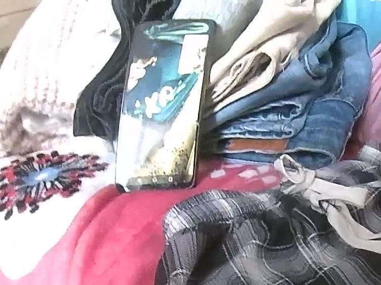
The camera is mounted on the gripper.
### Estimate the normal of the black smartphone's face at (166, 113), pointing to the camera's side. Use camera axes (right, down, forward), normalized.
x=-0.09, y=-0.10, z=-0.99

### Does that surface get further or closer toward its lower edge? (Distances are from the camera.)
Closer

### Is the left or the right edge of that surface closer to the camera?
Right

